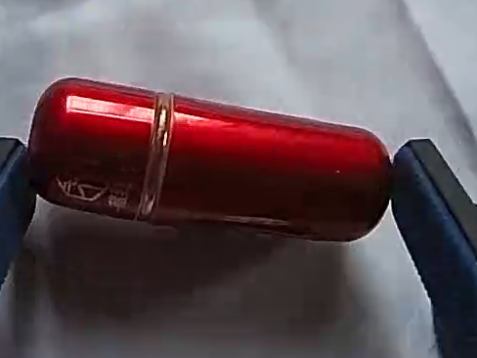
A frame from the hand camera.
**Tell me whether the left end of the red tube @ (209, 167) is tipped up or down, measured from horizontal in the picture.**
up

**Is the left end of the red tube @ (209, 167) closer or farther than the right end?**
closer

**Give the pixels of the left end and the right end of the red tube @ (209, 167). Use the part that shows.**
(30, 136) and (389, 187)

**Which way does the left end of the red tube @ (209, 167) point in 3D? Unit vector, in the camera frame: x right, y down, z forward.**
[-0.96, -0.13, -0.27]

